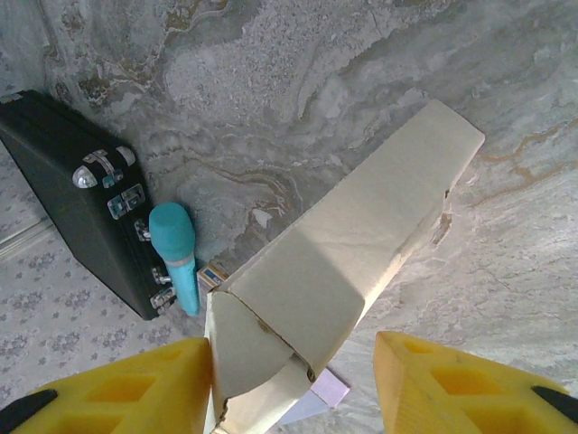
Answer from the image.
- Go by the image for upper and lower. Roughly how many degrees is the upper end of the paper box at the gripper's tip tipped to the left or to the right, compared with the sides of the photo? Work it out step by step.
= Ends: upper (454, 111); lower (201, 428)
Result: Right by 39 degrees.
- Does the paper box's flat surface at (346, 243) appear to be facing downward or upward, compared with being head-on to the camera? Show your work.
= Normal (right, down, forward): [0.24, -0.53, -0.81]
Result: Up.
